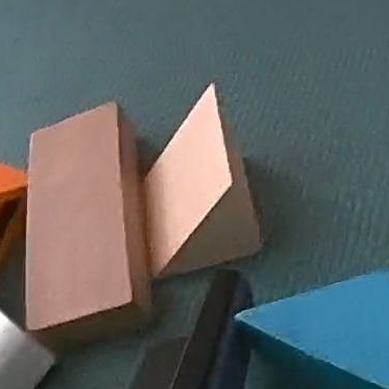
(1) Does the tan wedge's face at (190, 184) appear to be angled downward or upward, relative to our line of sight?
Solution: upward
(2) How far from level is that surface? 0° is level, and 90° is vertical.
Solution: 34°
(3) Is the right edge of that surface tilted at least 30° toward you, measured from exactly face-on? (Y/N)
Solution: Y
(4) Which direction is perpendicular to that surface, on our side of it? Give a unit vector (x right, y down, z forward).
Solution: [-0.78, -0.26, -0.57]
